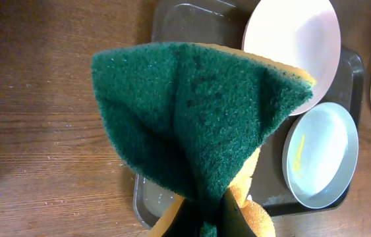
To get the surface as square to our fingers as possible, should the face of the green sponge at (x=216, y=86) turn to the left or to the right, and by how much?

Turn it right by 4°

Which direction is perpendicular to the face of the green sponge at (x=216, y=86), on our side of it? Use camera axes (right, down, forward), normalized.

[-0.18, 0.01, -0.98]

